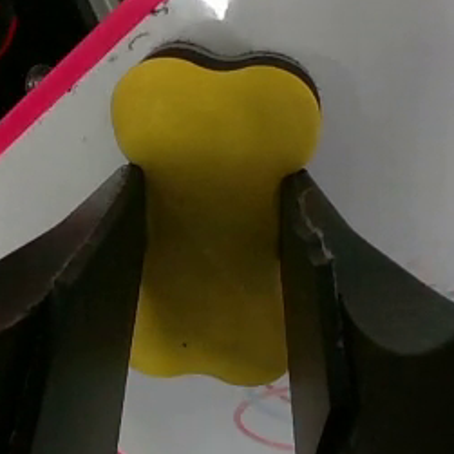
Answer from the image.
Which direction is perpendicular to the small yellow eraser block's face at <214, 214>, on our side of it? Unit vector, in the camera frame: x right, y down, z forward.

[-0.06, 0.44, -0.90]

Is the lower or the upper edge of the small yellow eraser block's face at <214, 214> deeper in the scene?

The lower edge

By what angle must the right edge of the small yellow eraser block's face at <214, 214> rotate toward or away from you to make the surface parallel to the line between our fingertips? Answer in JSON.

{"turn": "away", "degrees": 2}

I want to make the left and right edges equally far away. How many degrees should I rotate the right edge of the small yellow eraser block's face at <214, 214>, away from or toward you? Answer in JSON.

{"turn": "away", "degrees": 5}

